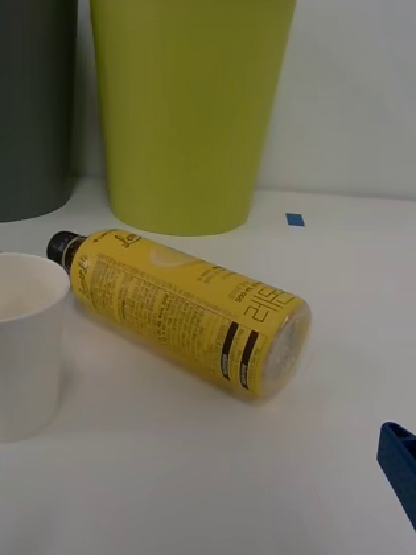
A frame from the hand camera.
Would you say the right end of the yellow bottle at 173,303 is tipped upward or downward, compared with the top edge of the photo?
downward

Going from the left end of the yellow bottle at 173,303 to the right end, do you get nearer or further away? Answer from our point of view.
nearer

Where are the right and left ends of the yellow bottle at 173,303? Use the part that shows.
296,364 and 49,241

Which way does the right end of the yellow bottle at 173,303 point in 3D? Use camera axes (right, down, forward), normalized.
(0.79, 0.35, -0.51)

